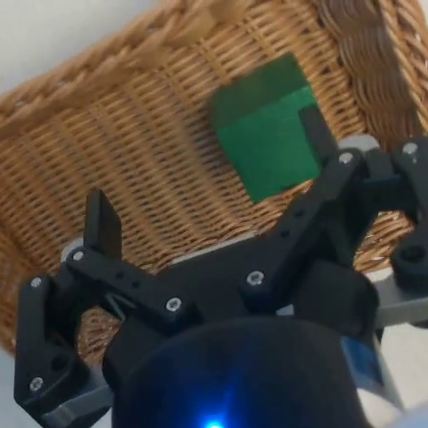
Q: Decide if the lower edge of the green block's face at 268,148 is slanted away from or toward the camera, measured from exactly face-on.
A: away
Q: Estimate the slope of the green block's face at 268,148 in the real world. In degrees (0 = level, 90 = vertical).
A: 7 deg
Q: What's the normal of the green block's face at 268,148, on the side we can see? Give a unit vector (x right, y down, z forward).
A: x=-0.11, y=0.54, z=-0.83
